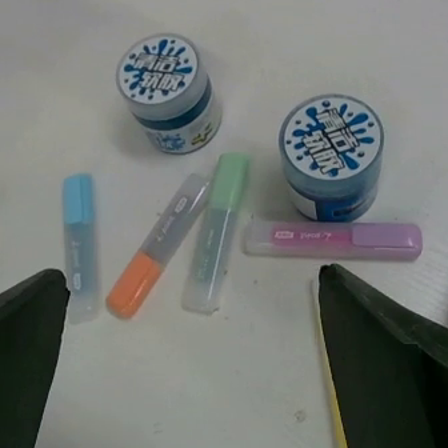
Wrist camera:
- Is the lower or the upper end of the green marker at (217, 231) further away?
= upper
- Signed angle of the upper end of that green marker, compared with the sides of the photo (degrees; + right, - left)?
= 13
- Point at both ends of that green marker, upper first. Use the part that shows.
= (236, 152) and (197, 311)
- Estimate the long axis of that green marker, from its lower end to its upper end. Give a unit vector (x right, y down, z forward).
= [0.23, -0.96, 0.19]
